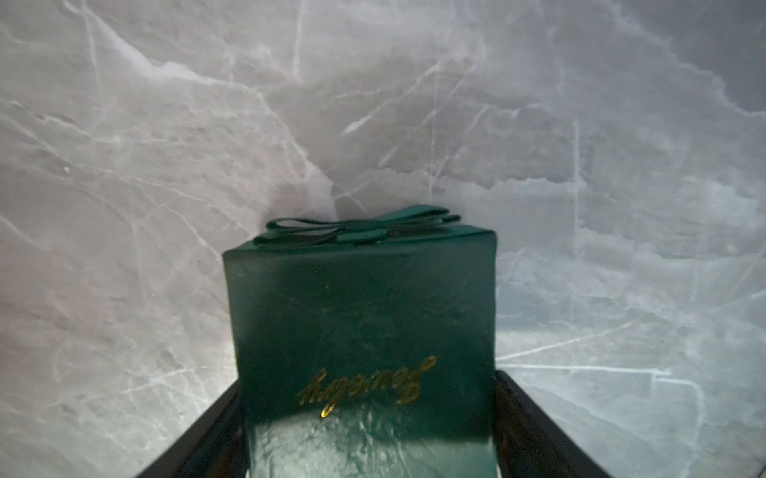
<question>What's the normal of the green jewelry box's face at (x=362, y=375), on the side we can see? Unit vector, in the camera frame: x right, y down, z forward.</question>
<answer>(0.09, 0.14, -0.99)</answer>
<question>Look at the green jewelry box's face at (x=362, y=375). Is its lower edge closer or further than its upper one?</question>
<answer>further</answer>
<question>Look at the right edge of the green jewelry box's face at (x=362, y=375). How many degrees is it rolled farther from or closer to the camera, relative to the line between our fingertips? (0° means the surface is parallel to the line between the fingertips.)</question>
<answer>farther by 4 deg</answer>
